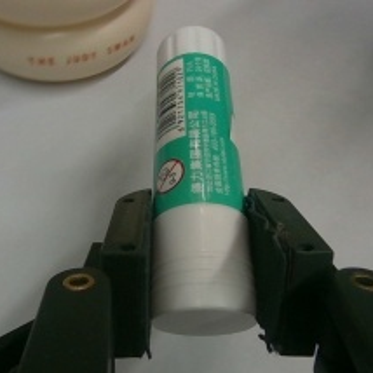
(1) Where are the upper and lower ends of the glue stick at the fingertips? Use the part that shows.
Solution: (192, 26) and (200, 334)
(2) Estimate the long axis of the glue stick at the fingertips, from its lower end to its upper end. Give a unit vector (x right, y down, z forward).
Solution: x=-0.01, y=-0.86, z=0.52
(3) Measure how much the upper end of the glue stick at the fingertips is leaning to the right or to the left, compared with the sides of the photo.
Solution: 2 degrees left
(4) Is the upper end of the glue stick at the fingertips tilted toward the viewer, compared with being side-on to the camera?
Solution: Nope
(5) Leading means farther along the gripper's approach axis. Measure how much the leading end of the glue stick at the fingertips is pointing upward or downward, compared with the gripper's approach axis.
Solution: 45 degrees up
